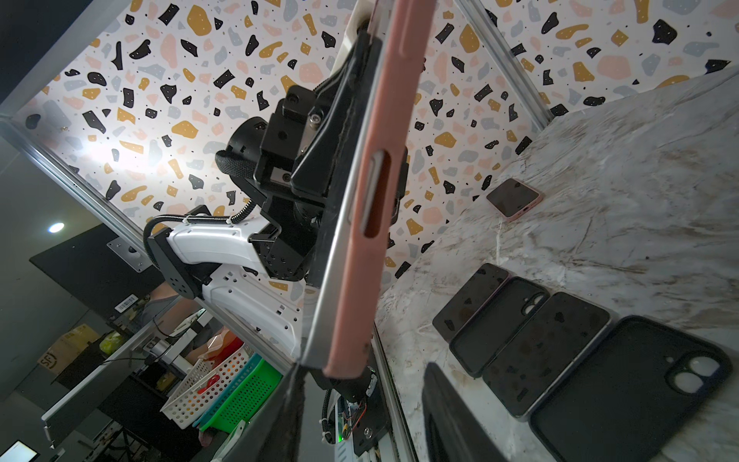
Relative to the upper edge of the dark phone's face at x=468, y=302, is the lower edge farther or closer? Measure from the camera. Closer.
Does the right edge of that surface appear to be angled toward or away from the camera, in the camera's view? Toward.
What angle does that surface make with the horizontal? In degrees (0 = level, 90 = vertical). 1 deg.
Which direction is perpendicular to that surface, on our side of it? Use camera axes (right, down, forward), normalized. x=-0.69, y=-0.69, z=-0.22
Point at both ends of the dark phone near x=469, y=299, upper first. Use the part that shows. x=501, y=266 and x=438, y=332
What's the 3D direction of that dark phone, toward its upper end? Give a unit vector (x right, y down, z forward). x=0.71, y=-0.71, z=-0.01
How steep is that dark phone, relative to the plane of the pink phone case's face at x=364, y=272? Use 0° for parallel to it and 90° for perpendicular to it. 9 deg.
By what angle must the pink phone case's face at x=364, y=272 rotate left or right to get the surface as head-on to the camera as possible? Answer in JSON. {"turn": "left", "degrees": 18}
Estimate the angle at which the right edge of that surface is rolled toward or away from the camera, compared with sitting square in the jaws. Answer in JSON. {"direction": "away", "degrees": 17}
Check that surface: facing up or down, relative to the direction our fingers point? Up.
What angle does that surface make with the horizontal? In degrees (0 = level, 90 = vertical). 85 deg.
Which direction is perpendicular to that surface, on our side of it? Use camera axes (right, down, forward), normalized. x=0.32, y=0.10, z=-0.94
